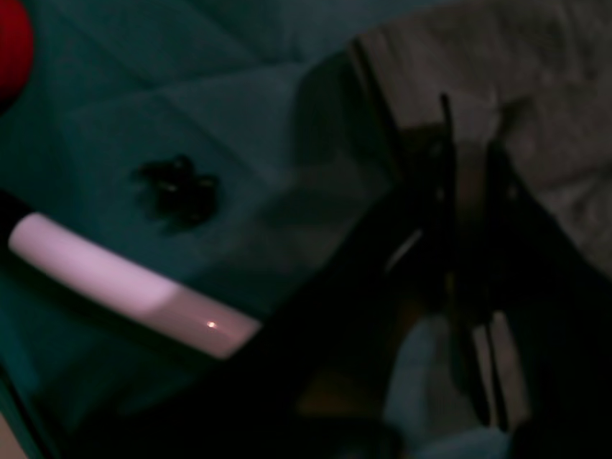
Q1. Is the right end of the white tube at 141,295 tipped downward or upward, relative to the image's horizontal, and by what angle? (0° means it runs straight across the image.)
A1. Downward by 26 degrees.

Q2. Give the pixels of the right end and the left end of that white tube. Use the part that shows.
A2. 247,346 and 10,230

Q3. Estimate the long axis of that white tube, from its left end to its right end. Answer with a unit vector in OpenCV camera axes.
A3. (0.85, 0.53, -0.04)

